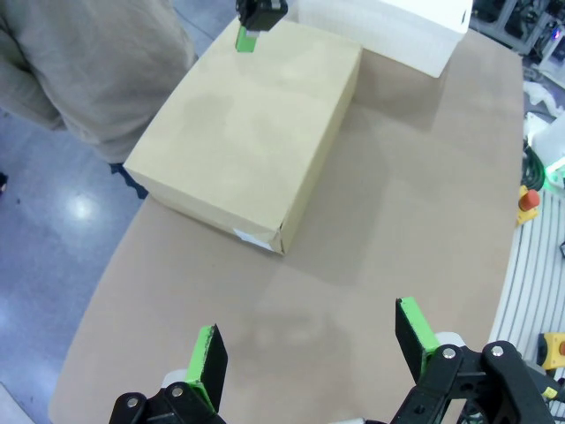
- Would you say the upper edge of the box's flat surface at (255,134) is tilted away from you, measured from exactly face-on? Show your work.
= Normal (right, down, forward): x=-0.02, y=-0.33, z=-0.94
Result: yes
